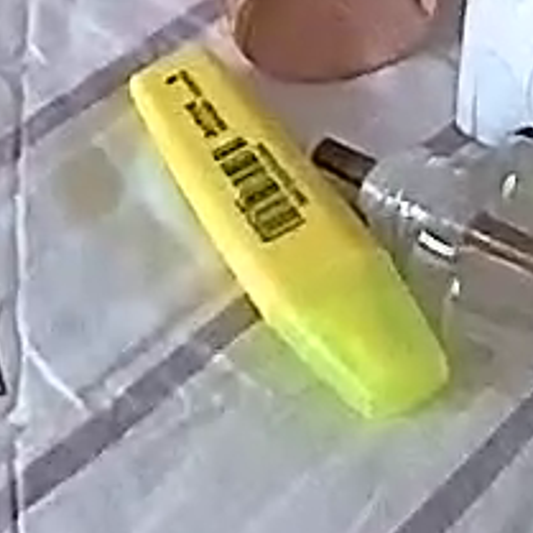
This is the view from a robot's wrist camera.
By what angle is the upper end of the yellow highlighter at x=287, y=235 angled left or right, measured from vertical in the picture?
37° left.
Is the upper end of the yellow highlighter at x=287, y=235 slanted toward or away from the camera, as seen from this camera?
Away from the camera.
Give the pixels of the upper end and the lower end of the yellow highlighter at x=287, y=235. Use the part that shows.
x=159, y=60 and x=420, y=404
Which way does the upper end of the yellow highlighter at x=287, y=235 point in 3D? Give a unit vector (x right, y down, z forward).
x=-0.46, y=-0.70, z=0.55
